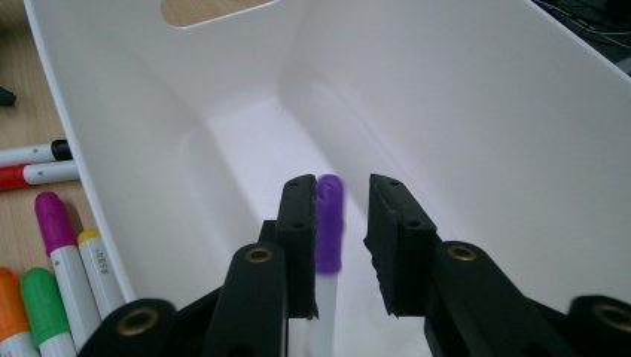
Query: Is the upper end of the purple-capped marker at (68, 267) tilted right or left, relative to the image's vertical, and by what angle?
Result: 17 deg left
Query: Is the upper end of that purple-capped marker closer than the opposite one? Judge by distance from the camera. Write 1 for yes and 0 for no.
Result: 0
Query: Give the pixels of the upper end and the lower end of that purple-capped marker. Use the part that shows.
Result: (46, 191) and (91, 344)
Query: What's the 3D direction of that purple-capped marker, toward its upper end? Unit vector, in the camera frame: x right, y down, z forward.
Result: x=-0.51, y=-0.80, z=0.32
